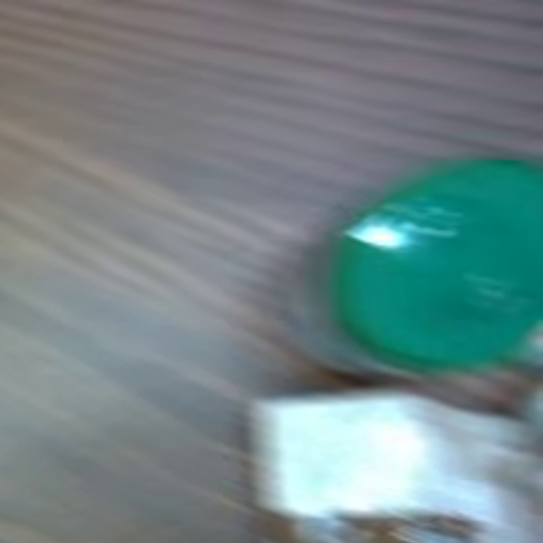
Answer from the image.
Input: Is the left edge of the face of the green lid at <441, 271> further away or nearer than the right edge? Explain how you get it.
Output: Normal (right, down, forward): [0.17, -0.01, -0.99]
Result: Nearer
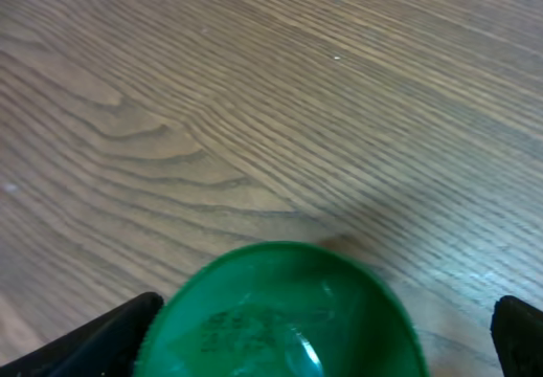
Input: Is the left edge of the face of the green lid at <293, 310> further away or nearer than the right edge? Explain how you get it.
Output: Normal (right, down, forward): [-0.30, -0.25, -0.92]
Result: Further away
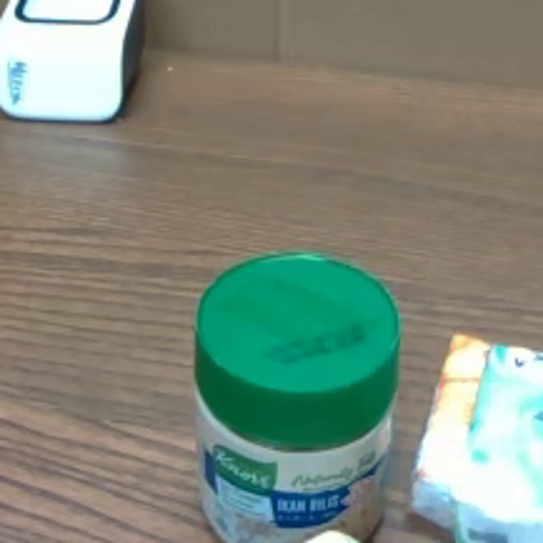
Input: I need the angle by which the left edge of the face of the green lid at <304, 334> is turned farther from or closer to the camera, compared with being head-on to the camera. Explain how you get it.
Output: Normal (right, down, forward): [0.03, -0.70, -0.71]
Result: 4 deg closer
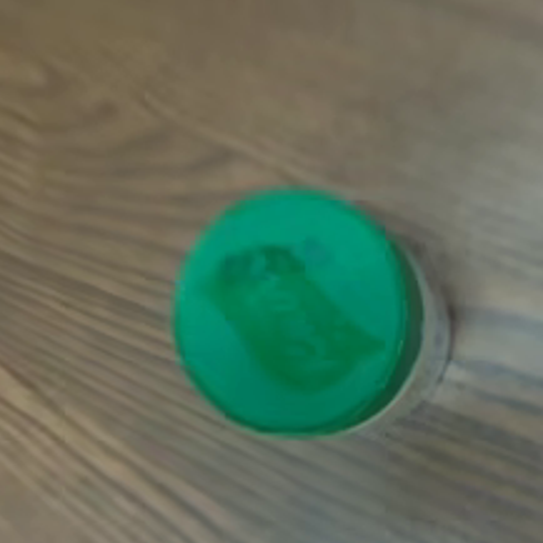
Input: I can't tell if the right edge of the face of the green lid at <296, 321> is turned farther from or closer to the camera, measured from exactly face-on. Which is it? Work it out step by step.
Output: Normal (right, down, forward): [-0.31, -0.12, -0.94]
Result: Closer
